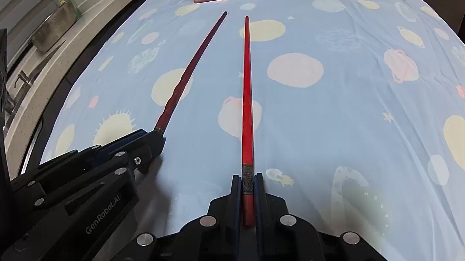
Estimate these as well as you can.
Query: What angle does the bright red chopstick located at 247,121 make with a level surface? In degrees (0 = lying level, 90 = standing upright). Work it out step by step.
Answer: Ends: upper 247,16; lower 248,227
Axis, lower to upper (right, down, forward): [0.04, -0.83, 0.55]
Up: [-0.25, -0.51, -0.82]
Result: 2°
